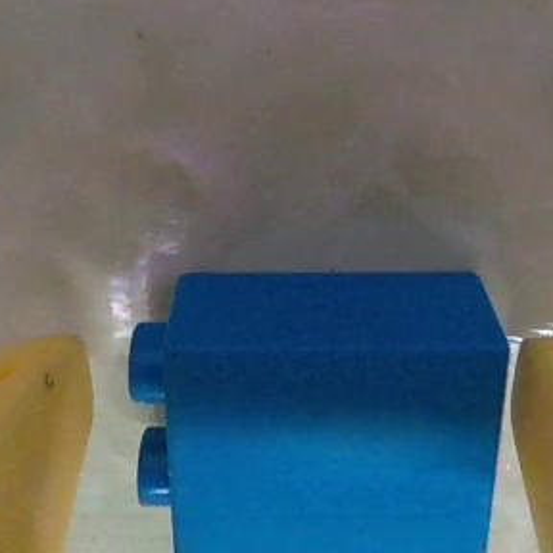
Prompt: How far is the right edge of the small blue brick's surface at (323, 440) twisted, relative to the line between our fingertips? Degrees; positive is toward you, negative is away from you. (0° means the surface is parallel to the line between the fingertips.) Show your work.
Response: Normal (right, down, forward): [-0.02, 0.49, -0.87]
Line between the fingertips: [1.00, 0.02, -0.03]
Result: -1

